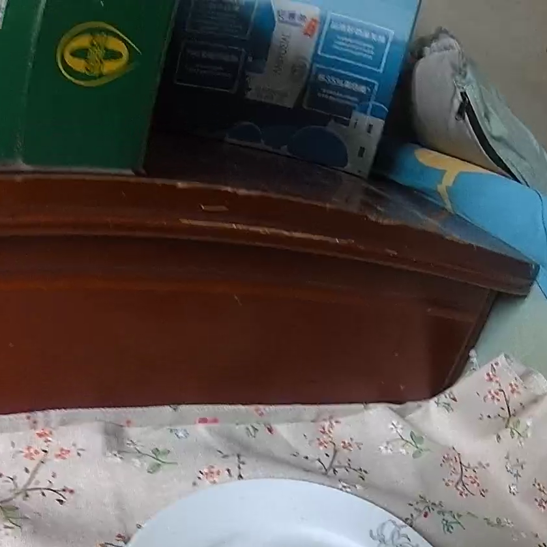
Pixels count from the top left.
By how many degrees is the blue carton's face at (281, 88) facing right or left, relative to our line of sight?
left by 3°
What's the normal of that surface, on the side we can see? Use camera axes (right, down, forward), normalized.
x=-0.07, y=0.32, z=-0.94
